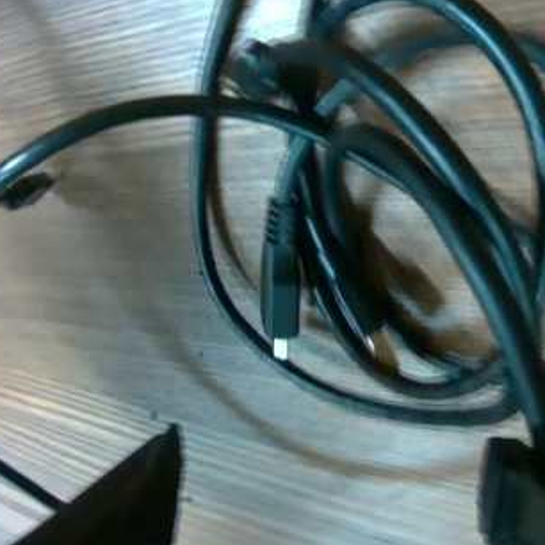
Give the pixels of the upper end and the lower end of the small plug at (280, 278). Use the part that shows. (278, 198) and (281, 358)
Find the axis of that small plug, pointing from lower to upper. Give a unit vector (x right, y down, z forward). (-0.02, -0.93, -0.36)
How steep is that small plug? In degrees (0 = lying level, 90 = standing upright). 4 degrees
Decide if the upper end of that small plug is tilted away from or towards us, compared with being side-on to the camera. towards
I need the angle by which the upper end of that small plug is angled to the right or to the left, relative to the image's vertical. left by 1 degree
